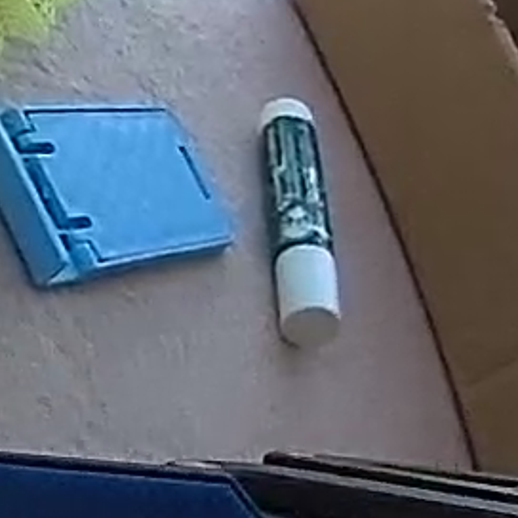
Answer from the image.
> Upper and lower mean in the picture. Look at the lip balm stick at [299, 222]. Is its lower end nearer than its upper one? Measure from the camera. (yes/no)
yes
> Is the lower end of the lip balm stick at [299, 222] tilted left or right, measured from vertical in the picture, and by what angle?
6° right
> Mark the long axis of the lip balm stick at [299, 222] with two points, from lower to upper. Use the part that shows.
[309, 345] and [283, 99]
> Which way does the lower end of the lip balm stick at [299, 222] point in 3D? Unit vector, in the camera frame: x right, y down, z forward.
x=0.04, y=0.77, z=-0.64
